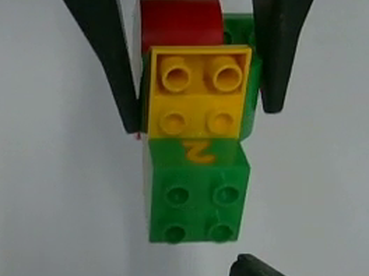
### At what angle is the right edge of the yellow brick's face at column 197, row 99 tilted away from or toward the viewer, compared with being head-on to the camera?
5 degrees away

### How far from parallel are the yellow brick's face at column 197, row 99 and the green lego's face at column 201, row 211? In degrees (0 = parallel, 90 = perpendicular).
5 degrees

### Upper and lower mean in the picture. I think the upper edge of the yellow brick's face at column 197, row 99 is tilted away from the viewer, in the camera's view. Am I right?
no

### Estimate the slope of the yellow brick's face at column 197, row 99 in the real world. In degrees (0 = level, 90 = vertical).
51 degrees

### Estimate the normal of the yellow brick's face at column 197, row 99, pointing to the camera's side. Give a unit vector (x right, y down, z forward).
x=0.07, y=0.35, z=-0.93

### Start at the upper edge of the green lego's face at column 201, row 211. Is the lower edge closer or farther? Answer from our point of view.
farther

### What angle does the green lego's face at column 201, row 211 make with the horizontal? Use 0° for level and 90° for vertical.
53 degrees

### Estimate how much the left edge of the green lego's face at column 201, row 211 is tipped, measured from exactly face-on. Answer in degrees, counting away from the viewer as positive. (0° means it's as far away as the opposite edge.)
-11

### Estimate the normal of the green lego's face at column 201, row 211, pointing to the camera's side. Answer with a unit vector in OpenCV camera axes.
x=0.14, y=0.39, z=-0.91

